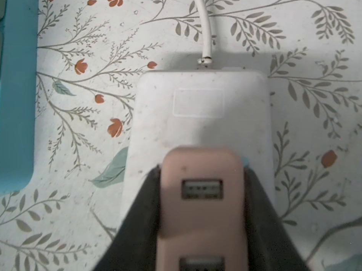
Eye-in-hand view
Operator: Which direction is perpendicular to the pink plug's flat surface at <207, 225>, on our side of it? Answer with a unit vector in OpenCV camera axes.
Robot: (-0.13, 0.03, -0.99)
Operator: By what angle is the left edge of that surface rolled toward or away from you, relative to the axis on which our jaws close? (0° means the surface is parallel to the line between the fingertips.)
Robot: Away by 3 degrees.
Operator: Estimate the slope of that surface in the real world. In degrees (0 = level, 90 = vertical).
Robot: 9 degrees.
